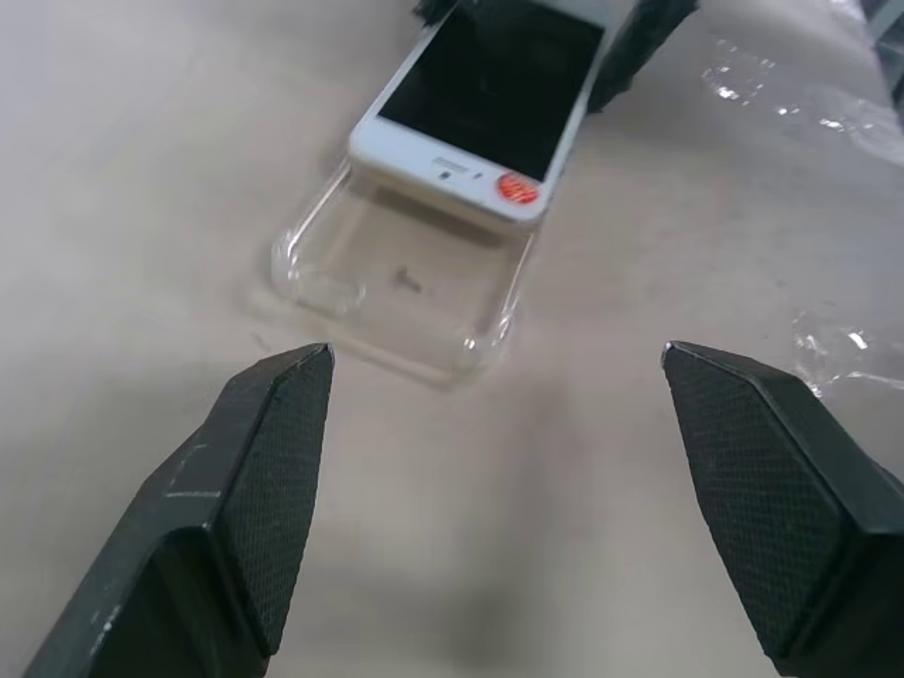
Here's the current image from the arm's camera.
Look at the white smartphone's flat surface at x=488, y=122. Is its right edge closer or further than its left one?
Further.
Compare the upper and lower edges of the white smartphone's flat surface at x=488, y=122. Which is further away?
Upper.
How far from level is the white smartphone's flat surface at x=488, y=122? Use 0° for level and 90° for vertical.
3°.
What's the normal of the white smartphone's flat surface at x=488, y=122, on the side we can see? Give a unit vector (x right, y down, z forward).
[0.17, -0.50, -0.85]
